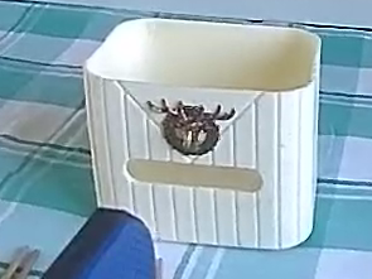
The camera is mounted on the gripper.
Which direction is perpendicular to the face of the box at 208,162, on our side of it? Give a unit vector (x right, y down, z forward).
[-0.21, 0.47, -0.86]
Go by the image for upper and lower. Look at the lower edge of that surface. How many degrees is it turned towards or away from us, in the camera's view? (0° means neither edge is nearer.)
Away by 30°.
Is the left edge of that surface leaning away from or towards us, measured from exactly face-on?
Away.
